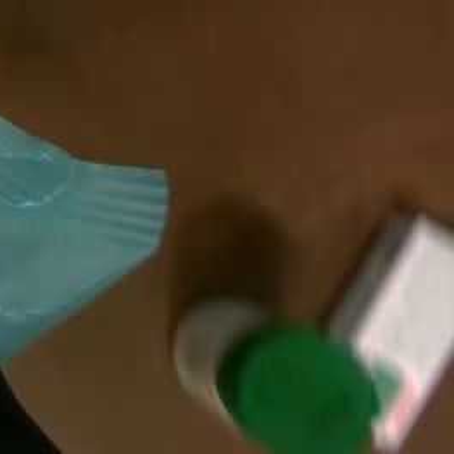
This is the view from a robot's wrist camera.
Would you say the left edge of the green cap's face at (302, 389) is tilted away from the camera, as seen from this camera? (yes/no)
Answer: No.
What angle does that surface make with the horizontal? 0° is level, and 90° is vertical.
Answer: 1 deg.
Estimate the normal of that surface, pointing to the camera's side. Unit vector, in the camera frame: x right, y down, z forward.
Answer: x=0.43, y=0.01, z=-0.90
